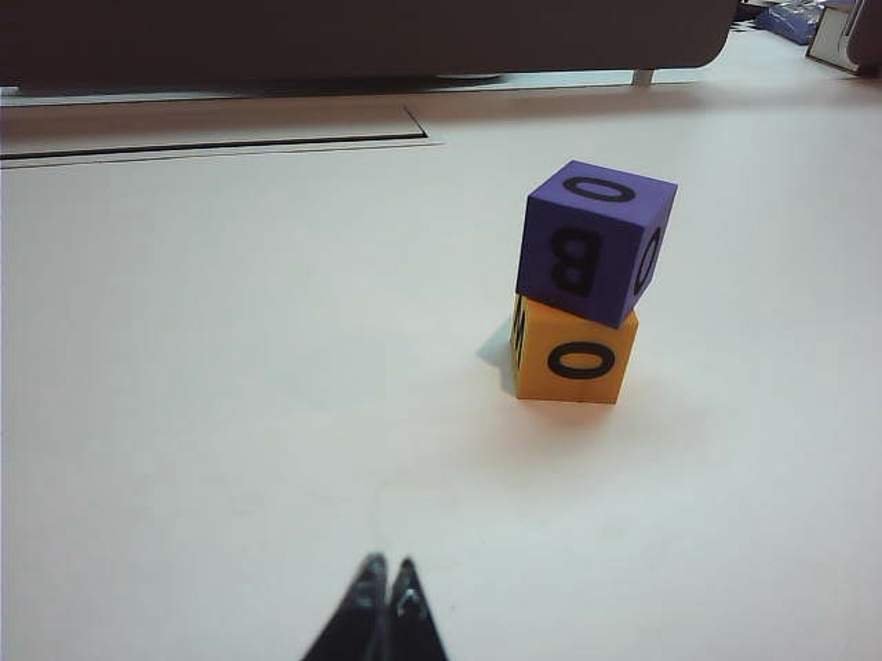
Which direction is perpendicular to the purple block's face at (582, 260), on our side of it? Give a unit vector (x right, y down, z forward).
[-0.50, 0.49, -0.72]
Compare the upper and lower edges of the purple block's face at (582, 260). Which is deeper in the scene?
Lower.
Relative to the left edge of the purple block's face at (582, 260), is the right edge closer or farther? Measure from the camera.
Closer.
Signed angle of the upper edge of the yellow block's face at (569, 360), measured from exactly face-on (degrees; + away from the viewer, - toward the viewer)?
-39
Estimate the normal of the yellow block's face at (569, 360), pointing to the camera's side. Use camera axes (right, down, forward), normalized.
[-0.07, 0.58, -0.81]
